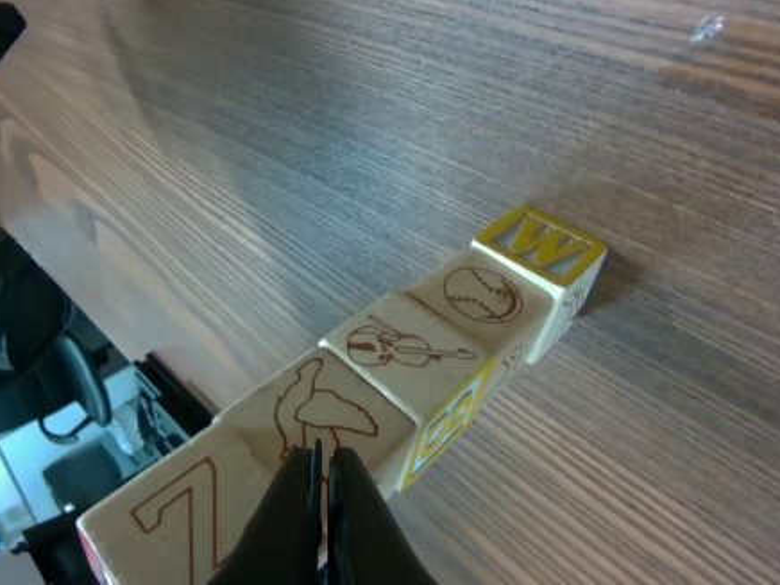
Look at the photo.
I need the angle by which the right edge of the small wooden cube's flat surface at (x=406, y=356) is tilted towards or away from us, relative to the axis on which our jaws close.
5 degrees away from us

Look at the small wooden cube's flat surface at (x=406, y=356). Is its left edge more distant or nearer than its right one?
nearer

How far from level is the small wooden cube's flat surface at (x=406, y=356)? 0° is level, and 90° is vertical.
89 degrees

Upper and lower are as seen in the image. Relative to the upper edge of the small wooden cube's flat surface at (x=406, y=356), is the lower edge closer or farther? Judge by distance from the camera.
closer

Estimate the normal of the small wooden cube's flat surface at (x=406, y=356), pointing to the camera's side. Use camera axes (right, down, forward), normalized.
[0.17, -0.71, -0.68]

